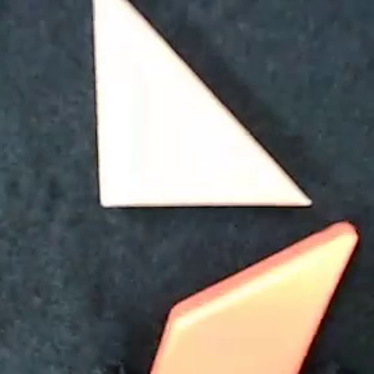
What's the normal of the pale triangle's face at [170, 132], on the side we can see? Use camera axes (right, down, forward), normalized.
(-0.02, 0.20, -0.98)
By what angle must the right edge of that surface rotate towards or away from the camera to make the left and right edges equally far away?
Turn it 3 degrees away from the camera.
